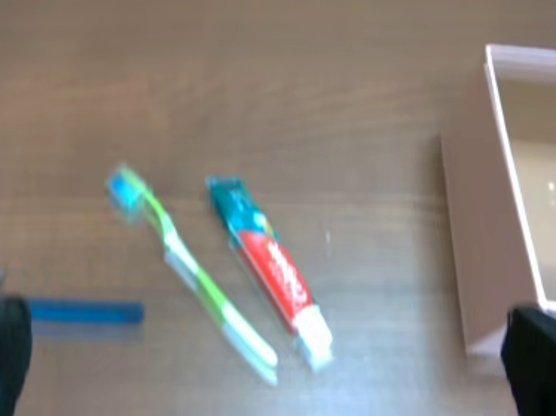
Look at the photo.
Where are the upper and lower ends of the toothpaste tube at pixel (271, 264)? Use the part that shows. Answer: (216, 174) and (330, 361)
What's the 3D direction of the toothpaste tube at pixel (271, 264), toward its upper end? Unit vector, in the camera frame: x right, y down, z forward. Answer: (-0.50, -0.76, 0.41)
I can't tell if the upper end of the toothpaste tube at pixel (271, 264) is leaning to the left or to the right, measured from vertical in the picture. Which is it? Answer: left
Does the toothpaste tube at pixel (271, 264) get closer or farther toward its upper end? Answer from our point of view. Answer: farther
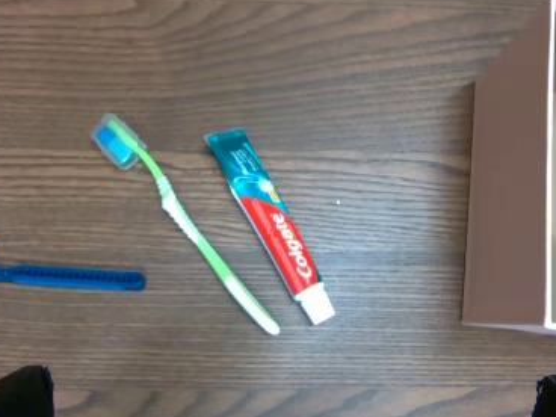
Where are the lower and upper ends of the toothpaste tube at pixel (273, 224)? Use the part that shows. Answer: (325, 320) and (221, 128)
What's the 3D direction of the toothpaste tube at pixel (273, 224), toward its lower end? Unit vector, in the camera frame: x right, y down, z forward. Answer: (0.47, 0.85, -0.23)
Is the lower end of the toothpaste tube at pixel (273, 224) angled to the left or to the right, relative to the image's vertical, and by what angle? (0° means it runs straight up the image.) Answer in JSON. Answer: {"direction": "right", "degrees": 29}
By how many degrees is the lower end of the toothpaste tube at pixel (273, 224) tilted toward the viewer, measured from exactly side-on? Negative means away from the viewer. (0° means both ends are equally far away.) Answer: 12
